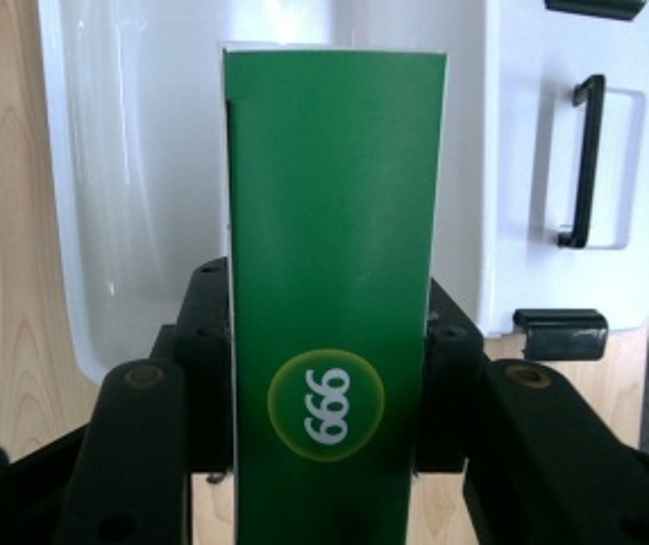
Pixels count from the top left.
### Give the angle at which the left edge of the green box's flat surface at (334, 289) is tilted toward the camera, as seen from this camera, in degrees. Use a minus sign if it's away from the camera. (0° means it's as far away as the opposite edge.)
8

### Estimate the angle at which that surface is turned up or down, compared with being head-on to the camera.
16 deg down

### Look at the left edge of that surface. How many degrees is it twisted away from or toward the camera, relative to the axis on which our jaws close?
0 deg

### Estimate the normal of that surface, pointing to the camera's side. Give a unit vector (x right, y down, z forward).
[0.11, 0.24, -0.97]

